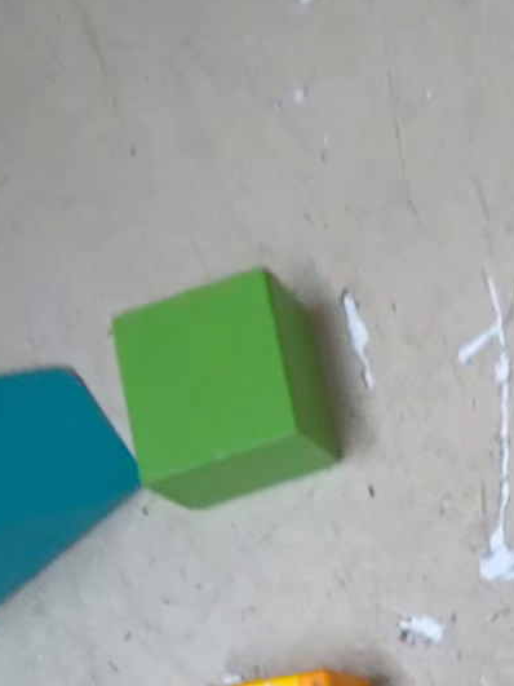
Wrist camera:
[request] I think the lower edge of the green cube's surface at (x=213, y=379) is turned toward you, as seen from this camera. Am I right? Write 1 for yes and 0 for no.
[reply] 1
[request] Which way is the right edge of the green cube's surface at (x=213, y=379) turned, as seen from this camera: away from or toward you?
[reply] Toward me.
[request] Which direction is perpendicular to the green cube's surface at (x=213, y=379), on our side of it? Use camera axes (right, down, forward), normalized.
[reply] [-0.48, -0.38, -0.79]
